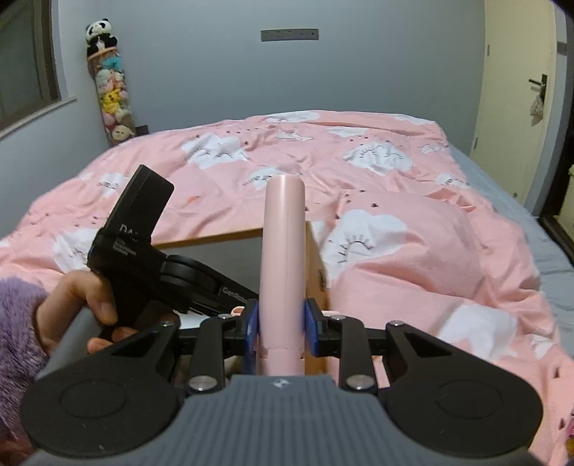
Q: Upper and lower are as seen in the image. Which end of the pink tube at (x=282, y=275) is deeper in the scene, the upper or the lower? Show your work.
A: Ends: lower (x=280, y=376); upper (x=284, y=174)
Axis, upper to lower (right, down, forward): (-0.02, 0.88, -0.47)
Result: the upper end
